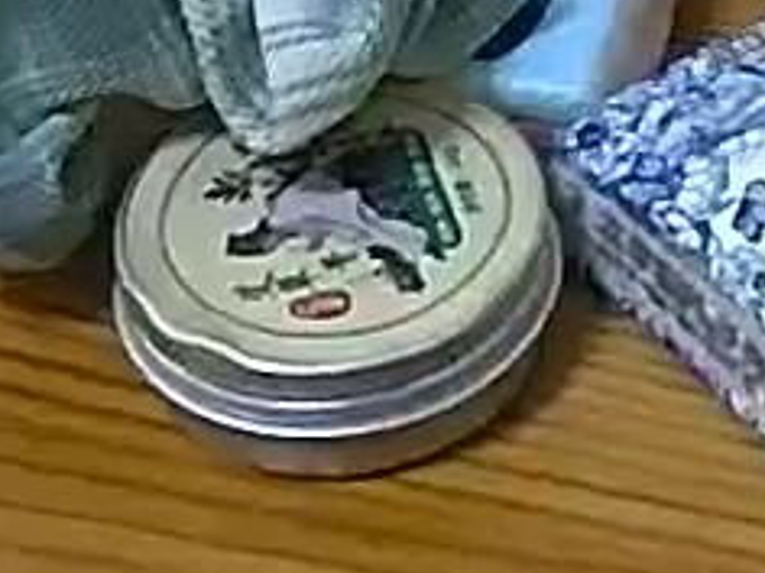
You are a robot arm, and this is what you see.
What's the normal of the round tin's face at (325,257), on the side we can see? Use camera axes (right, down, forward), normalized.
(-0.06, -0.67, -0.74)

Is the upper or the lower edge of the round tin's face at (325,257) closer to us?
the lower edge

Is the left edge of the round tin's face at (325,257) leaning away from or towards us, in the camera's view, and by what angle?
away from us by 6 degrees

